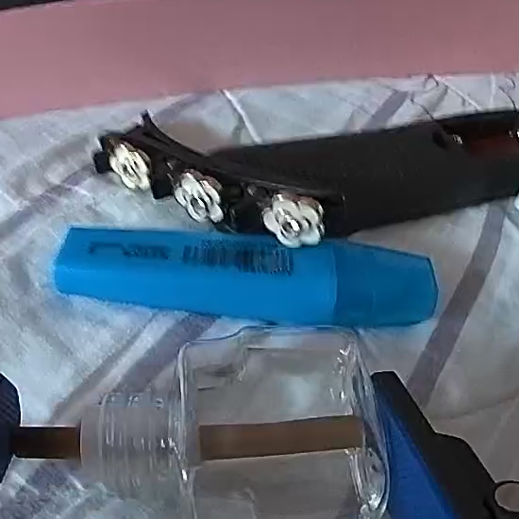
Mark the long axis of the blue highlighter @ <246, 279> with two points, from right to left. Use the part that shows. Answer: <439, 296> and <52, 258>
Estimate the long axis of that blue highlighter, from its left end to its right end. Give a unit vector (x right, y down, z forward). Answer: (1.00, 0.10, 0.00)
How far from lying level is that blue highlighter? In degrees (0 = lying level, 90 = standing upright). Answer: 1 degree
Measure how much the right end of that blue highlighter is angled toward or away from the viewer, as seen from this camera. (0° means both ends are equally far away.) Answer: 1 degree toward the viewer
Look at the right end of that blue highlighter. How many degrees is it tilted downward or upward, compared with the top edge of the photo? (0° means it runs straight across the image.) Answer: 6 degrees downward
